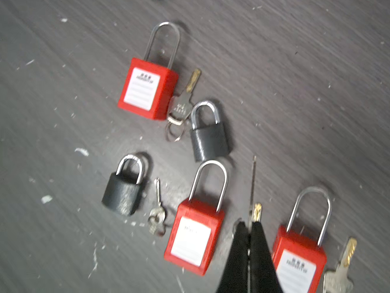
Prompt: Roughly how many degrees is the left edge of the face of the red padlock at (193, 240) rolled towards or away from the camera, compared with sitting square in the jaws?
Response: 7° away from the camera

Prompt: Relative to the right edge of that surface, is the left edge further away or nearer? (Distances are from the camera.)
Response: Further away

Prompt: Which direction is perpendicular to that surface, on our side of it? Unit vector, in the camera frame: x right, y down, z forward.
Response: x=-0.37, y=0.07, z=-0.93

